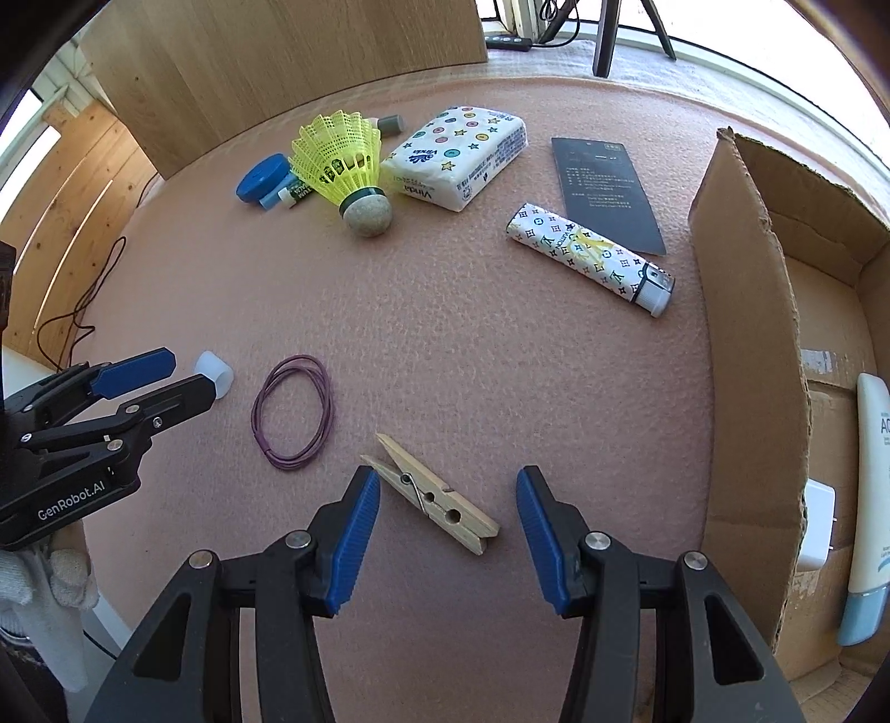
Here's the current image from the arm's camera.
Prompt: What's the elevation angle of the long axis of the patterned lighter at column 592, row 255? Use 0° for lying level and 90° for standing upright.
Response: 1 degree

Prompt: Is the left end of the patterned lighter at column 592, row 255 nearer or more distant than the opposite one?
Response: more distant

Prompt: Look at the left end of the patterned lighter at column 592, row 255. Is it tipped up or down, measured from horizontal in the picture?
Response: up

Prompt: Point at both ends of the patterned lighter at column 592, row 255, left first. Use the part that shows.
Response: column 511, row 215 and column 668, row 302

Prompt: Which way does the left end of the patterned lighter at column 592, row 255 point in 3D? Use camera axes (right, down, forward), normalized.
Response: [-0.76, -0.53, 0.37]

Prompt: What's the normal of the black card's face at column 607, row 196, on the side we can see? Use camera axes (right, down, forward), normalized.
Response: [-0.24, -0.34, -0.91]

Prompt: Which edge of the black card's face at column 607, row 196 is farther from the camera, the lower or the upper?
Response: upper

